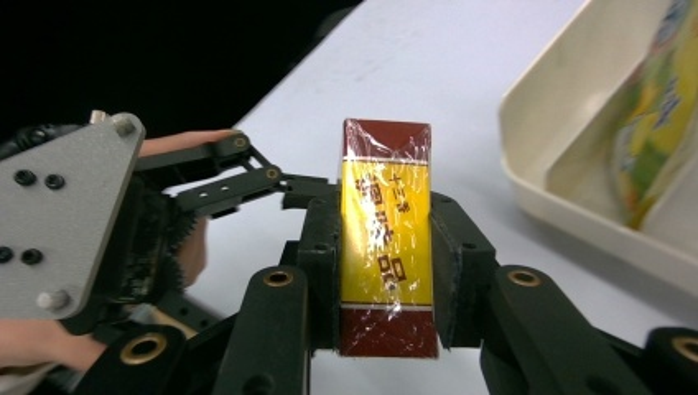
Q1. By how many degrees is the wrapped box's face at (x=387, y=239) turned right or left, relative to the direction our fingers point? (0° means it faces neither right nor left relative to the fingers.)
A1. 0°

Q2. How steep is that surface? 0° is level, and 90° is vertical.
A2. 31°

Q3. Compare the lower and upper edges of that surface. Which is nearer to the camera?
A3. The lower edge

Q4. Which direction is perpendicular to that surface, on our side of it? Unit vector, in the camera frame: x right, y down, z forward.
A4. [0.01, -0.26, -0.97]

